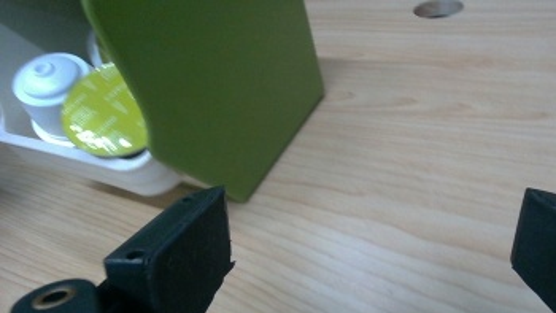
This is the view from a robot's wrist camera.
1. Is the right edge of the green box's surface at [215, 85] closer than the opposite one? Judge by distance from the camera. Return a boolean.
false
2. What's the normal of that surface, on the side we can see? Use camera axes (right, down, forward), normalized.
(0.79, 0.17, -0.59)
